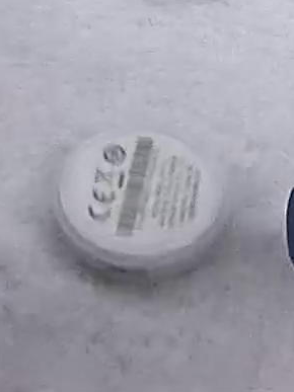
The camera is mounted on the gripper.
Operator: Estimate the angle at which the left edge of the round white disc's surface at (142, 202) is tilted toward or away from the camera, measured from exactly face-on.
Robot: away from the camera by 1°
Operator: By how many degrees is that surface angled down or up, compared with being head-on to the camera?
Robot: up by 31°
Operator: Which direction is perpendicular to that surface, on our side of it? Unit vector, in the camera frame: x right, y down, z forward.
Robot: x=-0.02, y=-0.52, z=-0.85
